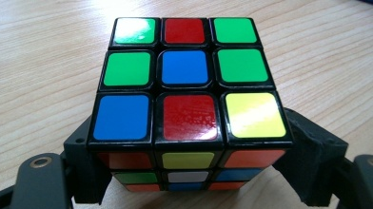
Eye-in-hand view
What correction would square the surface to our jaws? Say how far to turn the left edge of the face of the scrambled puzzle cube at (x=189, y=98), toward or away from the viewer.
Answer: Turn it toward the viewer by 2 degrees.
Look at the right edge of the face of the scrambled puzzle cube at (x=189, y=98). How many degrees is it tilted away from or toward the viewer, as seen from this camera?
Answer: Away from the viewer by 3 degrees.
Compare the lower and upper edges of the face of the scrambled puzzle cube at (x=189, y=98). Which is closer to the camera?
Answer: The lower edge.
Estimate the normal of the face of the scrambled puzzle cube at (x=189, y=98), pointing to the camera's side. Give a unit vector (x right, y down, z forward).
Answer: [0.03, -0.51, -0.86]
